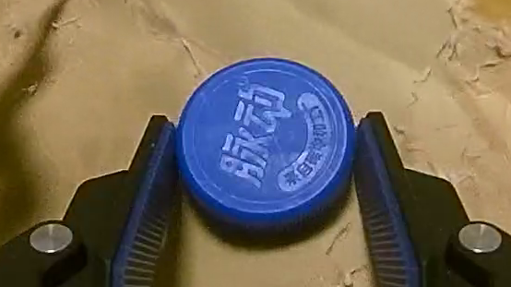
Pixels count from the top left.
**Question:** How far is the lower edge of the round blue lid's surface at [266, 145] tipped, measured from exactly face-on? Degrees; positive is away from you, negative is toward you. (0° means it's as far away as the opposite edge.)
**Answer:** -20

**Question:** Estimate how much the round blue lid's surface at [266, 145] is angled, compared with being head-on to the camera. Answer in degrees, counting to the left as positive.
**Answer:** 2

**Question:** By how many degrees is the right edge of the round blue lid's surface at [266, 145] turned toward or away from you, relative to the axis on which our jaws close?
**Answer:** 2° toward

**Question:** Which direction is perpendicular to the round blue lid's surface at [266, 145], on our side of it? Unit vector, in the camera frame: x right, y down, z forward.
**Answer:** [-0.05, -0.34, -0.94]

